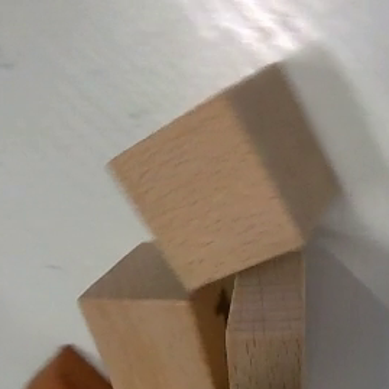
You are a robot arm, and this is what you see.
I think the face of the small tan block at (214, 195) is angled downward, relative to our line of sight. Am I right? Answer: yep
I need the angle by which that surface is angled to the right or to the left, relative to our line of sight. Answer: left by 22°
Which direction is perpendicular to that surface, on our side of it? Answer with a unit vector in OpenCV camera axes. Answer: [-0.38, 0.32, -0.87]
